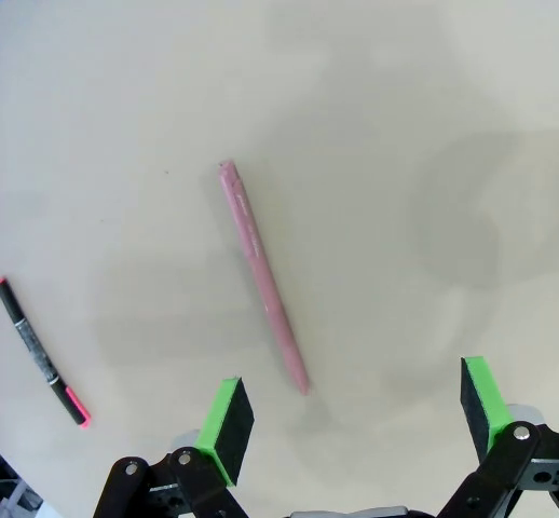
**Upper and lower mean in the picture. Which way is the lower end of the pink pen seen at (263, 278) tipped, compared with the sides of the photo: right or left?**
Right

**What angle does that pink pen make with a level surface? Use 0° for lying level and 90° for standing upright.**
0 degrees

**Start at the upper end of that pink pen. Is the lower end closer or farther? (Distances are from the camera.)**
Farther

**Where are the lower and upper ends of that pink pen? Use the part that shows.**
(306, 394) and (226, 162)

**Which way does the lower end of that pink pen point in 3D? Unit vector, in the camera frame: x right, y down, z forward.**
(0.29, 0.90, 0.33)

